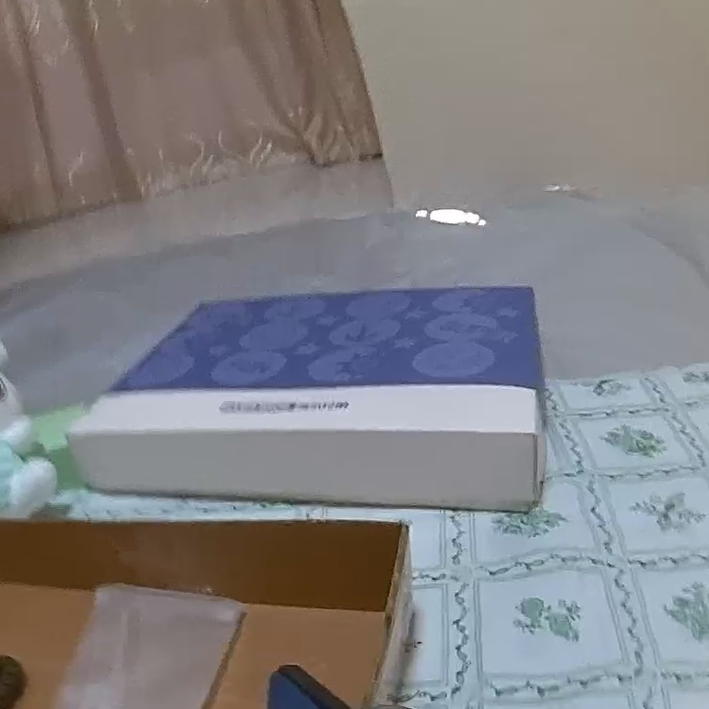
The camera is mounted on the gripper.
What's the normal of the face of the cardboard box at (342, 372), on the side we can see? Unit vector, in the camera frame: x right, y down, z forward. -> [-0.15, -0.90, -0.40]
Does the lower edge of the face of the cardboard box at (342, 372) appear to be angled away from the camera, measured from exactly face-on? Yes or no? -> no
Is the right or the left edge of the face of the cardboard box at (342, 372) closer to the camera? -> the right edge
